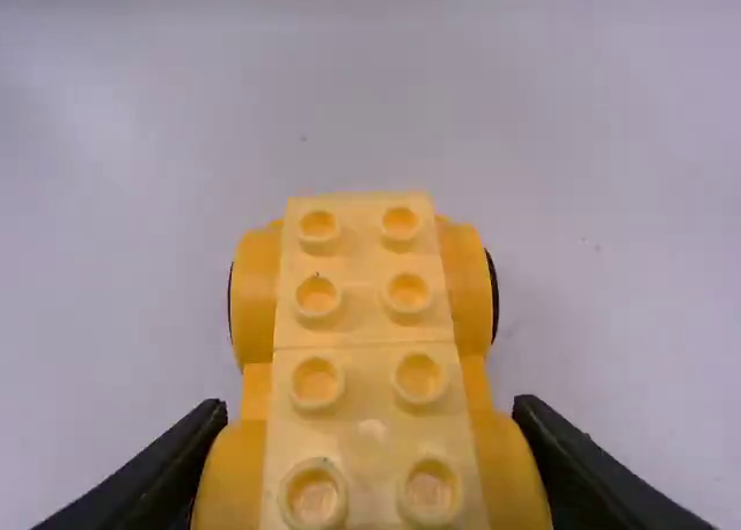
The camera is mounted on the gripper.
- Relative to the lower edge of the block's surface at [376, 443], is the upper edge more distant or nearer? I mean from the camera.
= more distant
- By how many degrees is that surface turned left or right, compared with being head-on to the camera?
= 0°
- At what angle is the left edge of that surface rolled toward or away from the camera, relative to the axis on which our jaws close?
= toward by 1°
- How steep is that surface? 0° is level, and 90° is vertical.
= 1°
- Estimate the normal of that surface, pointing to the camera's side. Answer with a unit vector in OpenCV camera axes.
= x=-0.01, y=-0.57, z=-0.82
